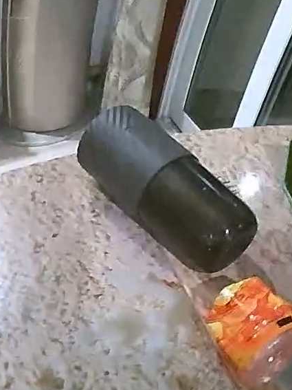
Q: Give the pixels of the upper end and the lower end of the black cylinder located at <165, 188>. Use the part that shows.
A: <97, 115> and <231, 263>
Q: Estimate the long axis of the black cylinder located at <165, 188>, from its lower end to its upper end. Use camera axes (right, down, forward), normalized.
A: (-0.60, -0.69, 0.41)
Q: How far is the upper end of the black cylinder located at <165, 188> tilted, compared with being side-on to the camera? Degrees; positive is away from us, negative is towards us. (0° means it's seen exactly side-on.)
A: 25
